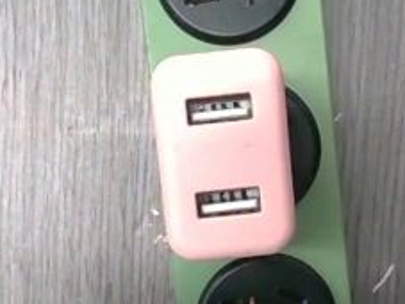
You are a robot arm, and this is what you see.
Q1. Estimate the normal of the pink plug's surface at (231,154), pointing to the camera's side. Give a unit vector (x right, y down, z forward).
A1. [0.00, 0.00, -1.00]

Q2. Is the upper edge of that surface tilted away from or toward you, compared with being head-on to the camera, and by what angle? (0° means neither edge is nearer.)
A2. 0°

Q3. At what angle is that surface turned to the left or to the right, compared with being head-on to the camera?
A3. to the right by 2°

